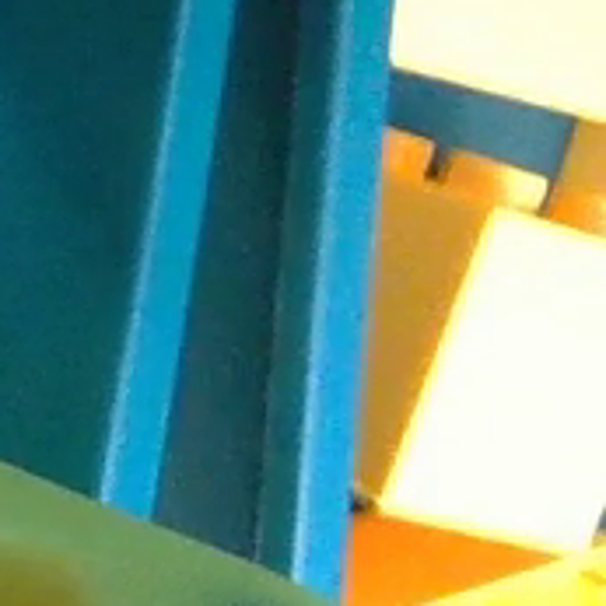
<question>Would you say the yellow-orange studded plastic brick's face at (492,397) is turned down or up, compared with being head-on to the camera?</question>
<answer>down</answer>
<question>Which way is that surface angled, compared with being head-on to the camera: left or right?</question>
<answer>right</answer>
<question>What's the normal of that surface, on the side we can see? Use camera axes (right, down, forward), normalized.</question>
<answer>x=0.64, y=0.34, z=-0.69</answer>
